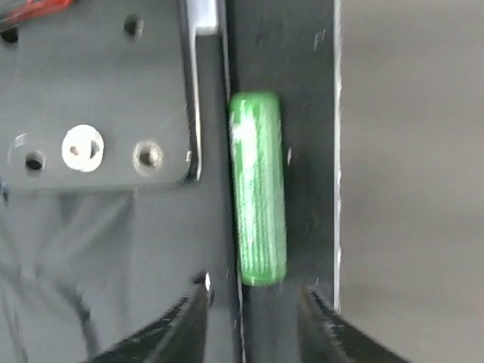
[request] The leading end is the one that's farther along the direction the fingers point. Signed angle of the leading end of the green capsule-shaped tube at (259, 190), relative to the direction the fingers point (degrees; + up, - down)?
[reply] 55
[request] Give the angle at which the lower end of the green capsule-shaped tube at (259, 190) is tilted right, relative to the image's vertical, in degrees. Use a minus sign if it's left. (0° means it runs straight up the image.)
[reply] 3
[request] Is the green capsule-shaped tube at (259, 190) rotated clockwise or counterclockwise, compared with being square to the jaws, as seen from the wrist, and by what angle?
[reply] Counterclockwise by 5 degrees.
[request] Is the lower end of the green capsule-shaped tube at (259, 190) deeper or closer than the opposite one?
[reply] Deeper.
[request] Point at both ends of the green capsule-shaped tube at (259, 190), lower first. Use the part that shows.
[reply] (265, 285) and (254, 92)
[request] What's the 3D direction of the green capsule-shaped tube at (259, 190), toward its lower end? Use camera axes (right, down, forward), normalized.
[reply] x=0.06, y=0.99, z=0.13
